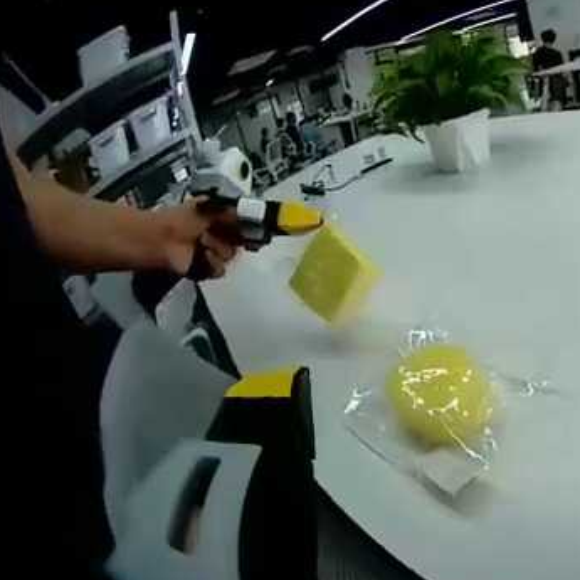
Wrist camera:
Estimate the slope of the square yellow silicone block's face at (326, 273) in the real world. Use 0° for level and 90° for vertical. 57°
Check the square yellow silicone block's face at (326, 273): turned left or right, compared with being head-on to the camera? left
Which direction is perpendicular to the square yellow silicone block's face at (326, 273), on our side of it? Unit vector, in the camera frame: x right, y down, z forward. x=-0.59, y=0.07, z=-0.80
